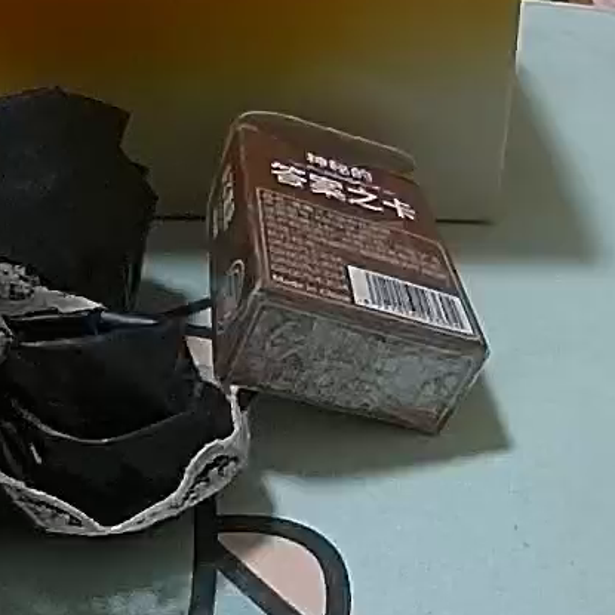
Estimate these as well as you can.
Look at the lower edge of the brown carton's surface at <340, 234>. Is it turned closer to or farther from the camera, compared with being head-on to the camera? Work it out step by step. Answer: Normal (right, down, forward): (0.33, -0.75, -0.57)
Result: Closer
